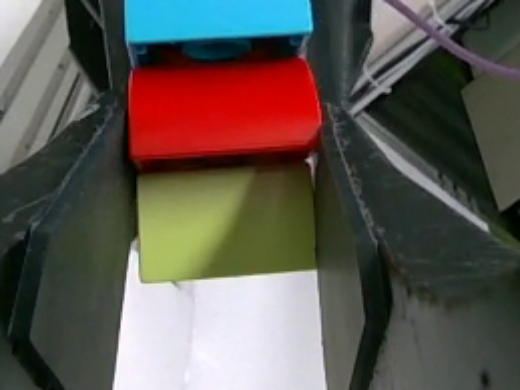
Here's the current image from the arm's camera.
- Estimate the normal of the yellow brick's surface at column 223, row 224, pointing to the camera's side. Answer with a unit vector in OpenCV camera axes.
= x=0.08, y=0.23, z=-0.97
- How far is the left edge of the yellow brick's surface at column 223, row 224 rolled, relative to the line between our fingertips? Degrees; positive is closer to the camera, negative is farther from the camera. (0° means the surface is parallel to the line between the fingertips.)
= 4
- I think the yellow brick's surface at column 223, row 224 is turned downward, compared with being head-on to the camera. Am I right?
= yes
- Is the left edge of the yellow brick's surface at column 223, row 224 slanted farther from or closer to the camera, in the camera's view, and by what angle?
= closer by 2°
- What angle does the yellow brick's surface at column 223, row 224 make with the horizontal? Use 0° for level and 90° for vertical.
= 64°
